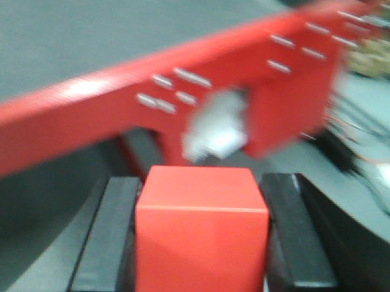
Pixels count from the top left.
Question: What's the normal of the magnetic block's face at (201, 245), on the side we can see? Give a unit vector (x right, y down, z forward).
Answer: [-0.01, 0.31, -0.95]

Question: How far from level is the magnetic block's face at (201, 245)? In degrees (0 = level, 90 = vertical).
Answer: 59 degrees

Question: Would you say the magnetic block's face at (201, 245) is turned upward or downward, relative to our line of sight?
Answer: downward

